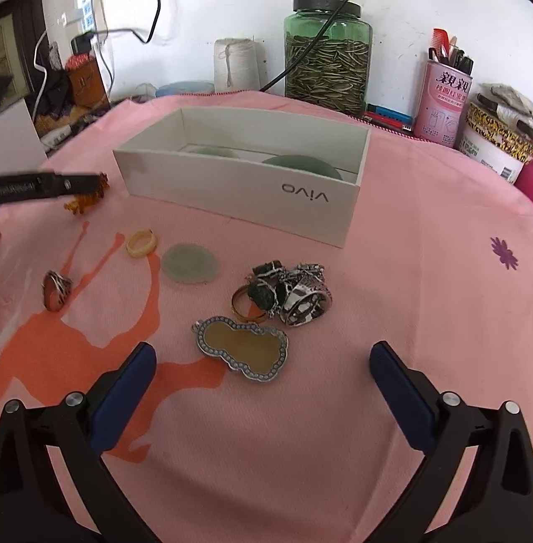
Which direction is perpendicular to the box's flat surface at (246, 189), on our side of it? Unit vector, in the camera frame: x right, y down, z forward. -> x=-0.39, y=0.74, z=-0.55
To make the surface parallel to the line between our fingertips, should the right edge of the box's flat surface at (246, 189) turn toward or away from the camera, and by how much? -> turn it away from the camera by 23 degrees
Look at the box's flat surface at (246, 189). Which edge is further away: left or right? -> the left edge
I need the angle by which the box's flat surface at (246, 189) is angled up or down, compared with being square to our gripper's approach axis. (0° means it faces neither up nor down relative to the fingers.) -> down by 40 degrees
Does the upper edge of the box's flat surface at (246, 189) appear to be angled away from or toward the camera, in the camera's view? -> toward the camera
